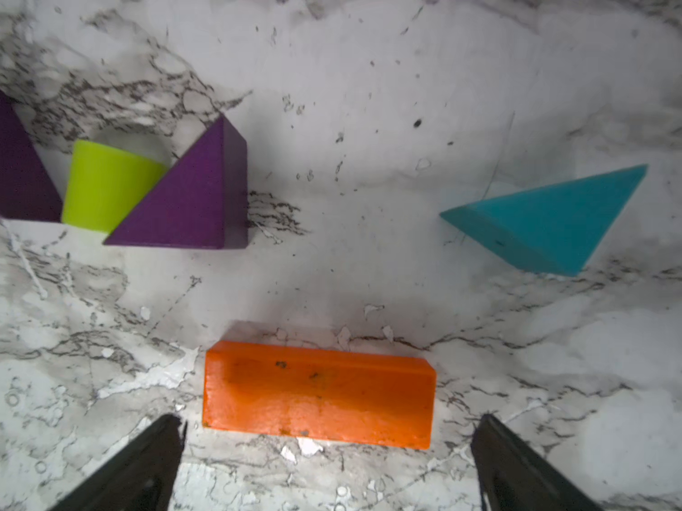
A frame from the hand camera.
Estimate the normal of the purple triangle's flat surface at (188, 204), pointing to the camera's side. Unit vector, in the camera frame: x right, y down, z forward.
[0.02, 0.00, -1.00]

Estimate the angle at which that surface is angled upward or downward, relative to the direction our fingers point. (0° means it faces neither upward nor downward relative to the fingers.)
Up by 25°.

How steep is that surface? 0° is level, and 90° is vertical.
1°.

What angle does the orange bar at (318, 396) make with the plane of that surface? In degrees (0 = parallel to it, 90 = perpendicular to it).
1°.

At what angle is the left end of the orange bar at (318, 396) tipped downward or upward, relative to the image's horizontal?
Up by 6°.

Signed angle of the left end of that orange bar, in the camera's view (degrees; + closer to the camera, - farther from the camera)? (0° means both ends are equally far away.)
-2

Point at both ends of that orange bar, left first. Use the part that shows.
(199, 384) and (437, 408)

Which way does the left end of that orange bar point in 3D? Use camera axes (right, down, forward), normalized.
[-1.00, -0.08, 0.00]

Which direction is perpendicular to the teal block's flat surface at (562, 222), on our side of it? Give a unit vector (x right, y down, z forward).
[0.02, 0.02, -1.00]

